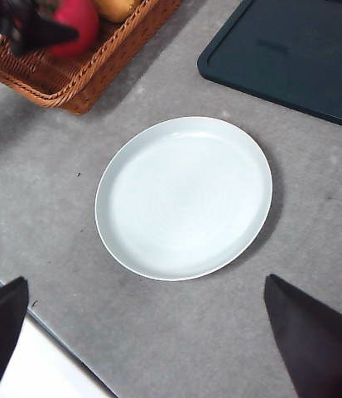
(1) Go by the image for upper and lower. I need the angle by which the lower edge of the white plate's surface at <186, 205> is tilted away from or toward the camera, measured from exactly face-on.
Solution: toward the camera by 25°
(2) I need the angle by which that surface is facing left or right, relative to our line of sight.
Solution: left by 15°
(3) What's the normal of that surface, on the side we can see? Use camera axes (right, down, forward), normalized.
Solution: x=-0.28, y=-0.43, z=-0.86
